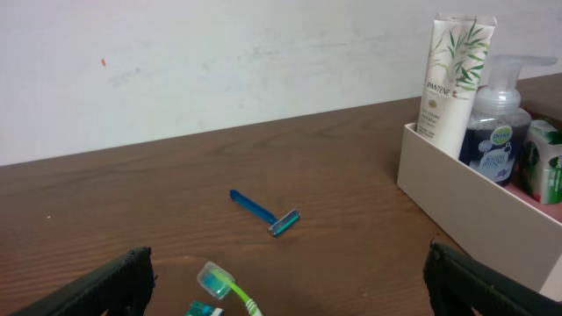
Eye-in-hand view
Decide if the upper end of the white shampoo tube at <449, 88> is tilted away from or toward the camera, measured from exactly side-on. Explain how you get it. Ends: upper <464, 11>; lower <437, 155>
Axis, lower to upper (right, down, forward): x=-0.07, y=-0.90, z=-0.43
Result: Toward the camera.
